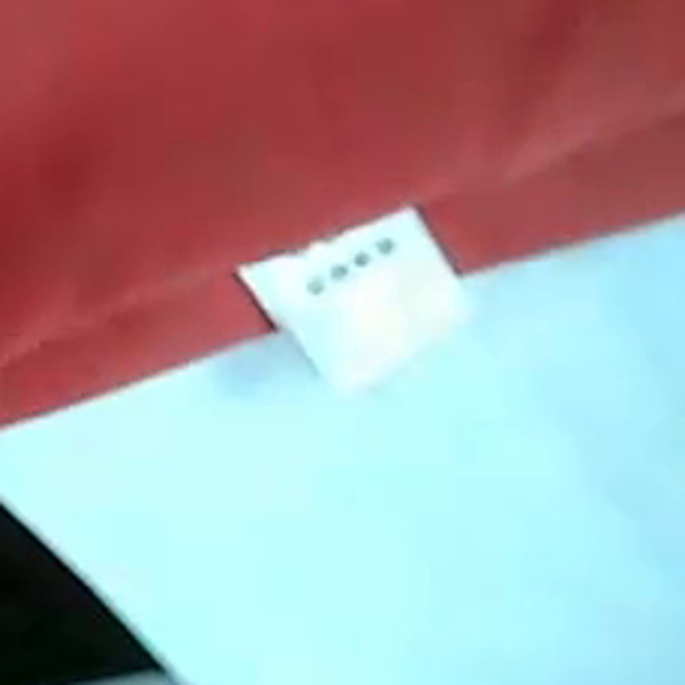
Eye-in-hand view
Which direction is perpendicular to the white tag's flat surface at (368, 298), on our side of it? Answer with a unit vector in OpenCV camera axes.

[0.38, 0.45, -0.81]

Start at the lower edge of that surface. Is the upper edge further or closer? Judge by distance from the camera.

Closer.

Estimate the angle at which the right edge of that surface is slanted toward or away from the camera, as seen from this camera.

26 deg away from the camera.

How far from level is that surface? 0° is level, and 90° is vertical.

6 deg.

